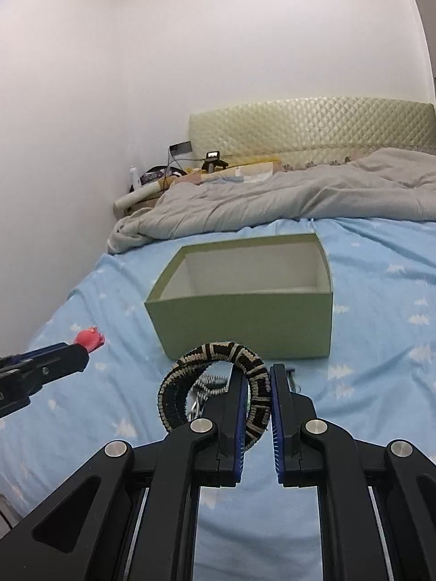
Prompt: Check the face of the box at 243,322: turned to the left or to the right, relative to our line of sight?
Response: To the left.

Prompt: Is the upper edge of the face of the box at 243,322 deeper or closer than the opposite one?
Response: Closer.

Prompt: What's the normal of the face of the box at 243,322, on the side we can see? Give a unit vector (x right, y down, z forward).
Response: [-0.21, 0.51, -0.83]

